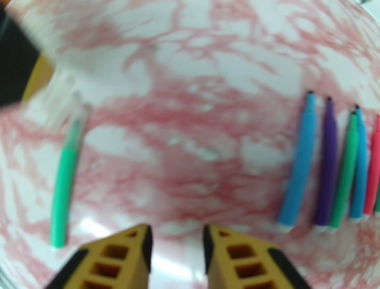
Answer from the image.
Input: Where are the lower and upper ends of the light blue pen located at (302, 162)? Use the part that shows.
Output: (282, 232) and (310, 91)
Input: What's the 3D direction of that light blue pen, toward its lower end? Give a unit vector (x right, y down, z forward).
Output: x=-0.30, y=0.94, z=-0.14
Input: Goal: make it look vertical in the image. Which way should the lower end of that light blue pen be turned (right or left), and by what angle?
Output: Turn it 11° right
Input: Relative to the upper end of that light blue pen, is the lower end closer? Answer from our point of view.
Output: Yep
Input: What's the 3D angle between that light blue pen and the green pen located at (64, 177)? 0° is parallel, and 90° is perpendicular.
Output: 8°
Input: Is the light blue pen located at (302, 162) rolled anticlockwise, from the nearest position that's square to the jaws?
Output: Nope
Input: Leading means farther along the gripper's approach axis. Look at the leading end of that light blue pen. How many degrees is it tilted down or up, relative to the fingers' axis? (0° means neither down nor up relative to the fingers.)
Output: 53° up
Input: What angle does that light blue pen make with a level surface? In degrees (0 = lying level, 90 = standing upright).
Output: 0°
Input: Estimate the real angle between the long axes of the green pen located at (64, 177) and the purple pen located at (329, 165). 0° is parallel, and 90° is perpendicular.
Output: 2°
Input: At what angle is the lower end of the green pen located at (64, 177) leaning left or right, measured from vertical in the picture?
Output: 10° left
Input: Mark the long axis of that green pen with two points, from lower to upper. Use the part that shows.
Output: (58, 248) and (82, 106)
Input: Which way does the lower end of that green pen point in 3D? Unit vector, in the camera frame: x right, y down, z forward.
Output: x=-0.17, y=0.97, z=-0.19
